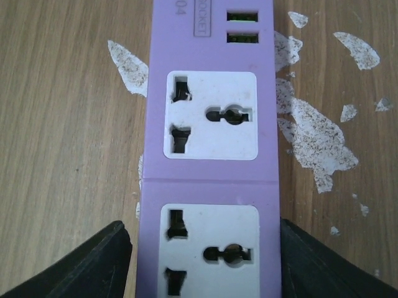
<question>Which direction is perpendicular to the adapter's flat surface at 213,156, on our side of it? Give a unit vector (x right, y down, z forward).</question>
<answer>x=0.01, y=-0.20, z=-0.98</answer>
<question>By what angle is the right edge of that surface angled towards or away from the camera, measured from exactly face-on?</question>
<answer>Away by 4 deg</answer>
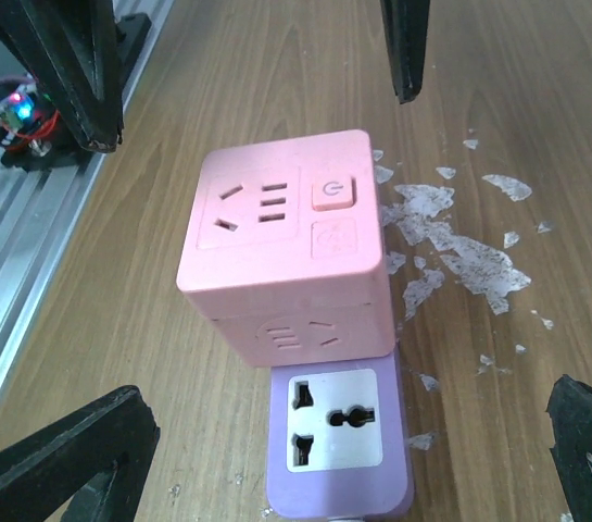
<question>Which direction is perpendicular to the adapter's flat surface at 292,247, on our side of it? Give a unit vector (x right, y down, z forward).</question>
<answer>x=-0.24, y=-0.56, z=-0.80</answer>
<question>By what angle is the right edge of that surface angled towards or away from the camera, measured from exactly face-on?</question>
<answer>Towards by 18 deg</answer>
